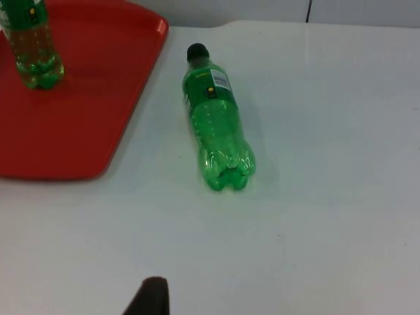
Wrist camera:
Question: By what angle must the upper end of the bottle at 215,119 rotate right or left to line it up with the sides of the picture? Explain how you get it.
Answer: Ends: upper 196,43; lower 233,191
Result: turn it right by 14 deg

